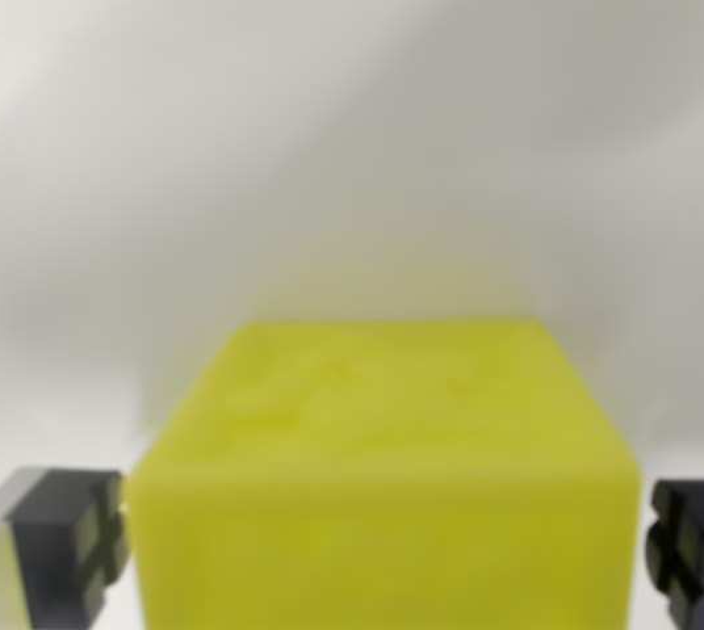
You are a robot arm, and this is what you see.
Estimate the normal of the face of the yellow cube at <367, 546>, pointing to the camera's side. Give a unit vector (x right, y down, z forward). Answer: [-0.05, 0.28, -0.96]
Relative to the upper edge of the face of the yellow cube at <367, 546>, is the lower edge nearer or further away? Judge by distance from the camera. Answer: further away
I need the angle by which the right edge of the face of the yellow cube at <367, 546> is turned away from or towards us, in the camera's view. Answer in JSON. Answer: {"direction": "towards", "degrees": 2}
